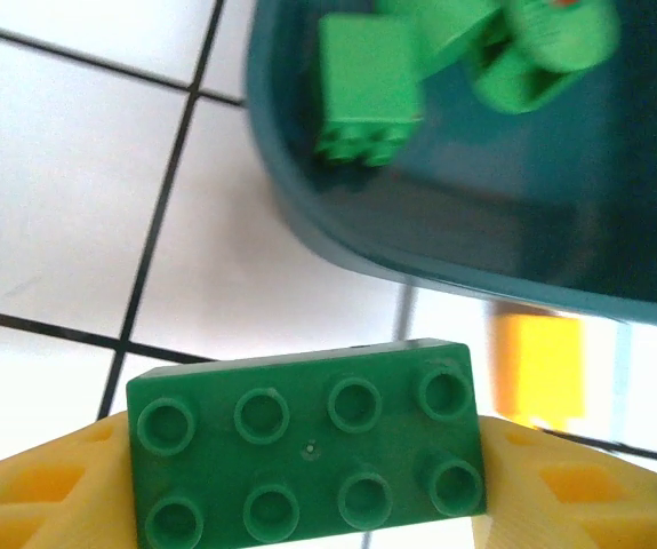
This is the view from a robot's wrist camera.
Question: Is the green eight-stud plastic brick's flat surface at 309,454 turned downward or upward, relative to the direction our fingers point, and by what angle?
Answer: 30° upward.

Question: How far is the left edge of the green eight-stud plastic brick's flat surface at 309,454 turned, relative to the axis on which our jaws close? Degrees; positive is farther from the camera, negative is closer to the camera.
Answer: -4

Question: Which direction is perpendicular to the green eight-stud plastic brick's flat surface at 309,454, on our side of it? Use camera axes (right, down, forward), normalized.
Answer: x=0.12, y=-0.08, z=-0.99

